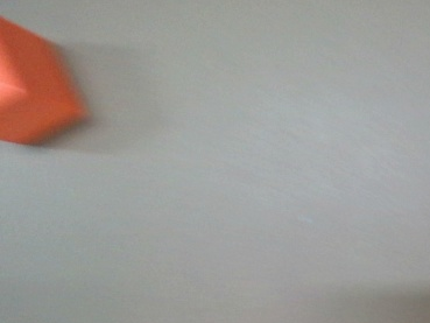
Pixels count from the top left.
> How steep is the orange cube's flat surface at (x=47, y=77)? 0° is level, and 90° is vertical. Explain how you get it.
Normal (right, down, forward): x=0.79, y=-0.47, z=-0.39
Up: x=-0.41, y=-0.10, z=-0.91
Result: 86°.
